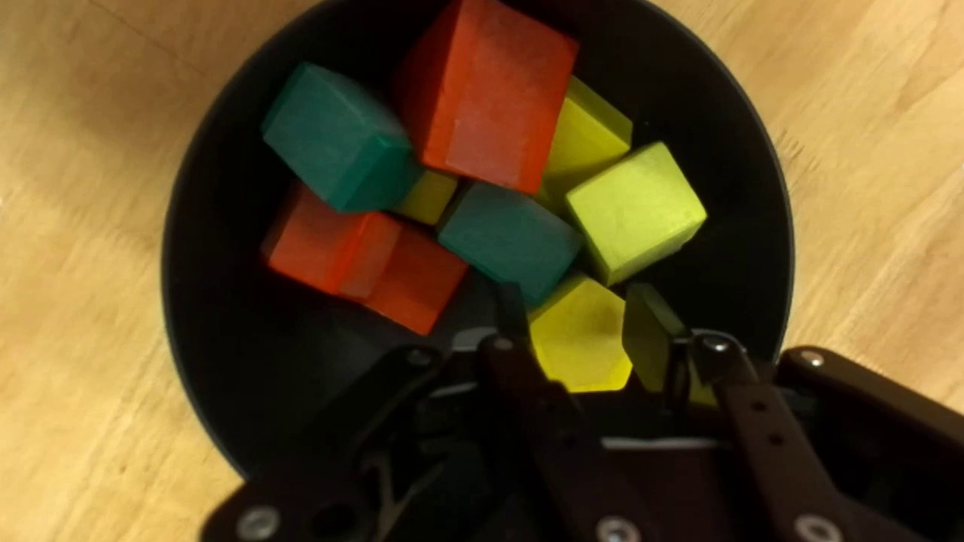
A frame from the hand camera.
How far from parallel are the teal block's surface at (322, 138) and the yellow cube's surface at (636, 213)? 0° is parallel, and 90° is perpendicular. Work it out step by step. Normal (right, down, forward): x=-0.28, y=0.14, z=-0.95
Other normal: x=-0.04, y=-0.03, z=-1.00
Result: 17°
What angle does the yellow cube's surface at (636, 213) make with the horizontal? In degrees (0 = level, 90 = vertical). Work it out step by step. Normal (right, down, forward): x=-0.04, y=-0.03, z=-1.00
Up: x=0.10, y=0.24, z=-0.97
Result: 17°
